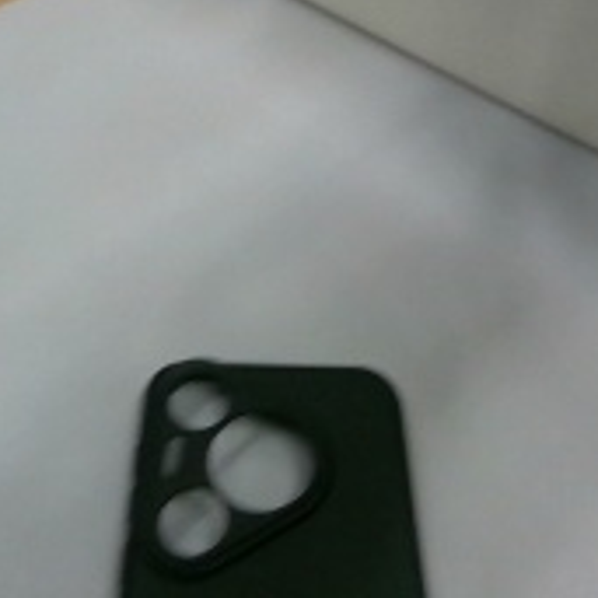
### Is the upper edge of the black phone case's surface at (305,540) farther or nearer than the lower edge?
Farther.

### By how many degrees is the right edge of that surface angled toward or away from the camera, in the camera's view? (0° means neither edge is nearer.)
Away from the camera by 6 degrees.

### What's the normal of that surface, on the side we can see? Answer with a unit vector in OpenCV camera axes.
x=0.08, y=-0.60, z=-0.79

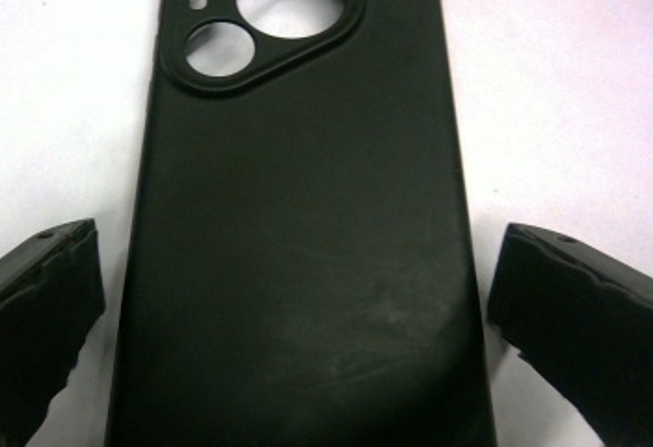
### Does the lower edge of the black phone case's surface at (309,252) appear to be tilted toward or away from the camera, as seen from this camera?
Toward the camera.

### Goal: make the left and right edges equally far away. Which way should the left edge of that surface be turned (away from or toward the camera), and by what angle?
Turn it away from the camera by 7 degrees.

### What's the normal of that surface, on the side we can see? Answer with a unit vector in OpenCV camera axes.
x=0.16, y=-0.28, z=-0.95

